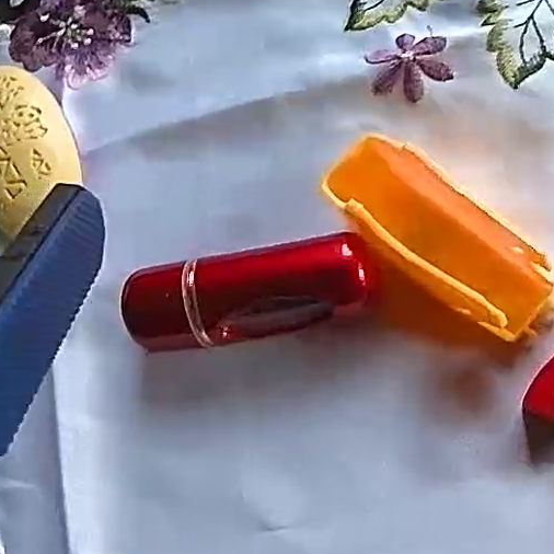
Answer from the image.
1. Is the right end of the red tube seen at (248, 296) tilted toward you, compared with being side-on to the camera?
yes
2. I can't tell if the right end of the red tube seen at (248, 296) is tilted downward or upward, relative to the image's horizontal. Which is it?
up
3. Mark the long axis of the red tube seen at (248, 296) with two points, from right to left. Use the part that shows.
(374, 269) and (121, 317)
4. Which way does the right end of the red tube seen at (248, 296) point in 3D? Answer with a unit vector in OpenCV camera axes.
x=0.95, y=-0.21, z=-0.21
